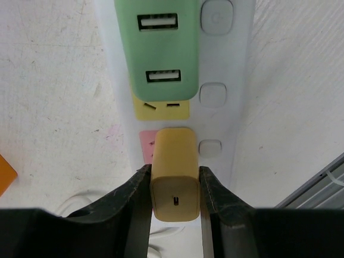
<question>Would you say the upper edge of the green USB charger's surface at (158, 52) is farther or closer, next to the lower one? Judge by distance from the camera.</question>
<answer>closer</answer>
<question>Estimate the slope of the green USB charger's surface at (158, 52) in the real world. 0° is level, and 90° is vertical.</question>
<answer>5 degrees</answer>
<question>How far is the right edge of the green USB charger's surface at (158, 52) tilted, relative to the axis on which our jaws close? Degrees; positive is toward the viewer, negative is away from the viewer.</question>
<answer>-4</answer>
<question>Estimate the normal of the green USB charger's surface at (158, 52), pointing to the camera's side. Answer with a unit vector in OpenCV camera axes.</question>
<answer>[0.02, 0.63, -0.78]</answer>
